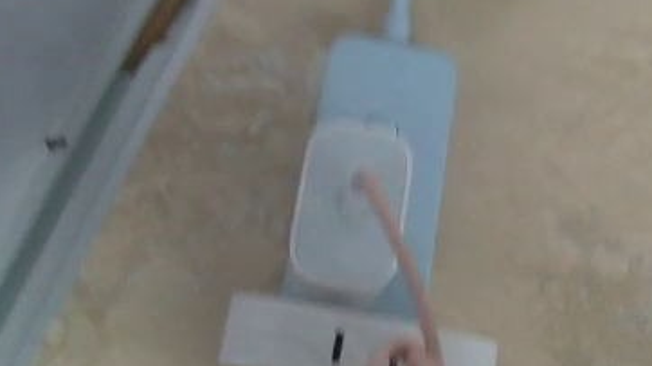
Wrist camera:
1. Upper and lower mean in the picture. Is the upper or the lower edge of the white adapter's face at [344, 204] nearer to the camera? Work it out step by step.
Normal (right, down, forward): x=0.01, y=-0.43, z=-0.90
Result: the lower edge
